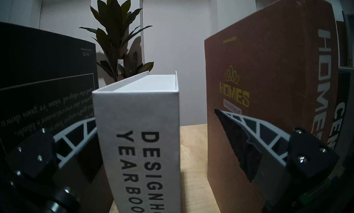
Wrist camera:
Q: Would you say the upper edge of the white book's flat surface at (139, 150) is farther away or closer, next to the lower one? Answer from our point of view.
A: Closer
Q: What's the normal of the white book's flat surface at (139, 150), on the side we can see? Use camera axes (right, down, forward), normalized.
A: [0.03, 0.32, -0.95]
